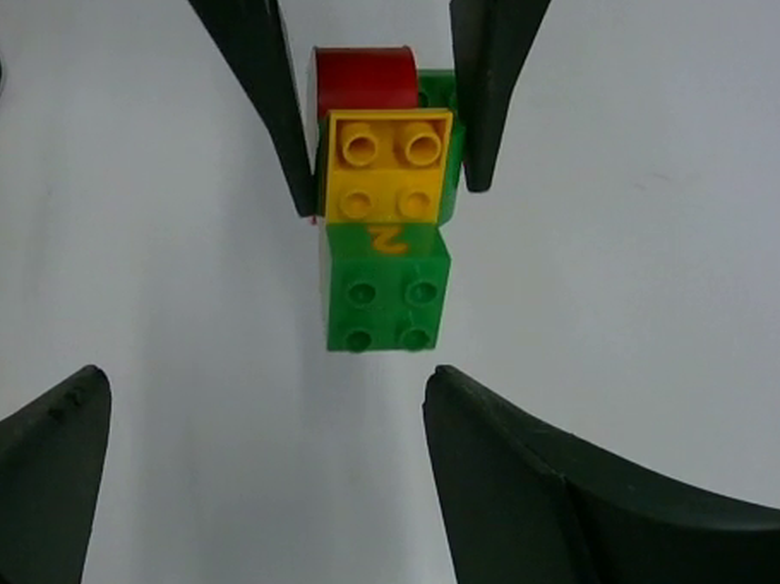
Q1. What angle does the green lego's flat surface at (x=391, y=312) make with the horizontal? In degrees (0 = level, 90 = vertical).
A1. 53 degrees

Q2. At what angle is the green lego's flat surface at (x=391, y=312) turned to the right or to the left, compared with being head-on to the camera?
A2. to the right by 11 degrees

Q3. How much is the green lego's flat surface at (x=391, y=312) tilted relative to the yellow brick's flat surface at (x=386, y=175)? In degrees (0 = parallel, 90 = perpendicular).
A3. 5 degrees

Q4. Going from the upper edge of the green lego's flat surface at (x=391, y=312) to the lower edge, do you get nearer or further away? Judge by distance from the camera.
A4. further away

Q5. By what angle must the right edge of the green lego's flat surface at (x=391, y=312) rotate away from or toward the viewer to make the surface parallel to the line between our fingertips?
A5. 0 degrees

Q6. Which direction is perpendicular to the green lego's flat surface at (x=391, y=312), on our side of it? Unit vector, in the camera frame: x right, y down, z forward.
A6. [0.16, 0.48, -0.86]

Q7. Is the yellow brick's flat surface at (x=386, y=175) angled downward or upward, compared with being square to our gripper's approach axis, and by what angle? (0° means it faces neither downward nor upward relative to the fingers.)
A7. upward by 22 degrees

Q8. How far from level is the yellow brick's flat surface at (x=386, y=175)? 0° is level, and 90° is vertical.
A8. 51 degrees

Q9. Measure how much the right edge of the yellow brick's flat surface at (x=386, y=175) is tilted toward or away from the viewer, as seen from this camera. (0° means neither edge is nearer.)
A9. away from the viewer by 5 degrees

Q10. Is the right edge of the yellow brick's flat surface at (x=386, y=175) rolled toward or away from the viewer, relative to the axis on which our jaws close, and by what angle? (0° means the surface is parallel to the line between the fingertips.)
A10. toward the viewer by 4 degrees

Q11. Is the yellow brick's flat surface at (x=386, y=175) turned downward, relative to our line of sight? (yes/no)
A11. yes

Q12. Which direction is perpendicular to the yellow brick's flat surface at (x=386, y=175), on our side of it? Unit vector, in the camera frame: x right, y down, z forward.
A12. [0.09, 0.45, -0.89]

